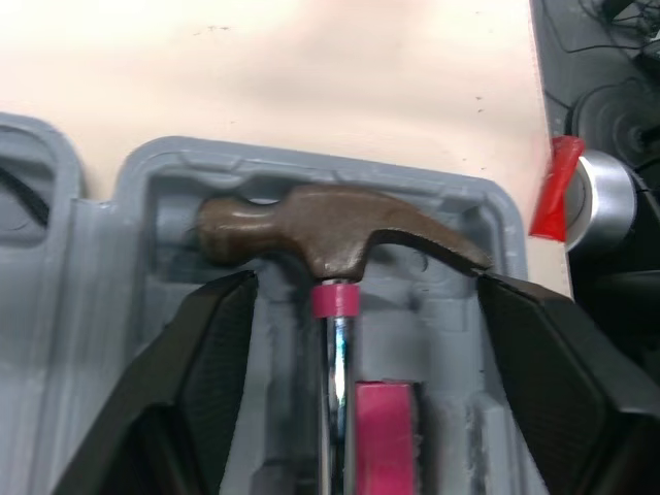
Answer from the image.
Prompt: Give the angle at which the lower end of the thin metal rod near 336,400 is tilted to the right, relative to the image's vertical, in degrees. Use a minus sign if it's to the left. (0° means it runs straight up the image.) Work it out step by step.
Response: Ends: lower 339,494; upper 335,317
Result: 1

